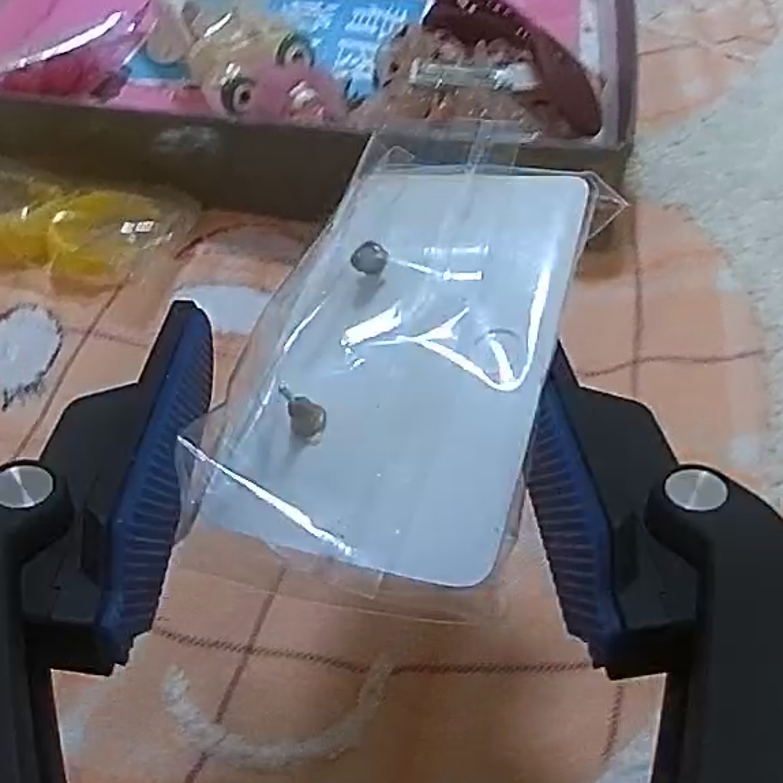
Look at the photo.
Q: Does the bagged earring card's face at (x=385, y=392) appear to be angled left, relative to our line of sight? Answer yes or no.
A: yes
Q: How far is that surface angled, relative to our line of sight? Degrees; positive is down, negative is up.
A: -32
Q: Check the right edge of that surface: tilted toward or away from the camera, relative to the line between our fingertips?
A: toward
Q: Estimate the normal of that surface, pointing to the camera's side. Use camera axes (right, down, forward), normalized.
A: [-0.19, -0.52, -0.84]
